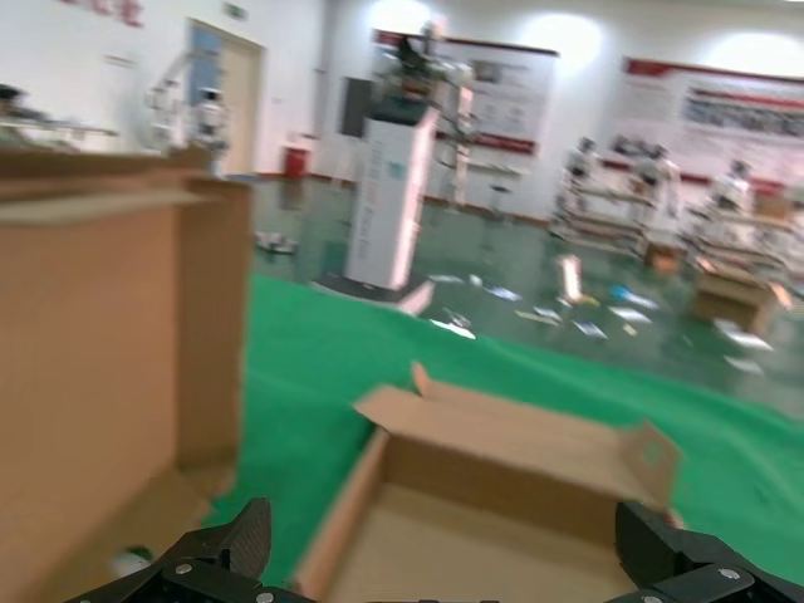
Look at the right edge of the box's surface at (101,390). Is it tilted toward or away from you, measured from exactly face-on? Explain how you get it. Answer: Normal (right, down, forward): [0.96, 0.20, -0.19]
Result: away from me
